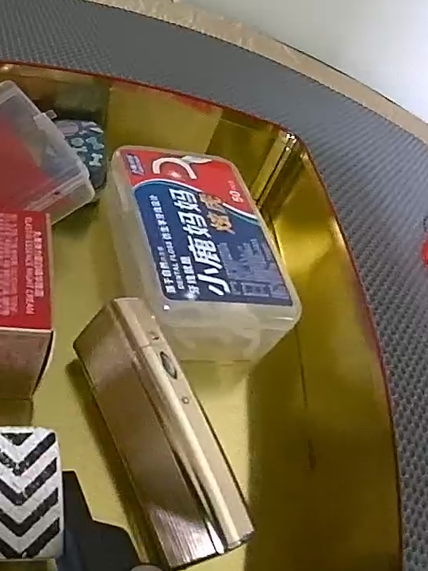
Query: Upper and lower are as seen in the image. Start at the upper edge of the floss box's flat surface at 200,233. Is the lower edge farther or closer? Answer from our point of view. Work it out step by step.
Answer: Normal (right, down, forward): x=0.39, y=-0.60, z=-0.70
Result: Closer
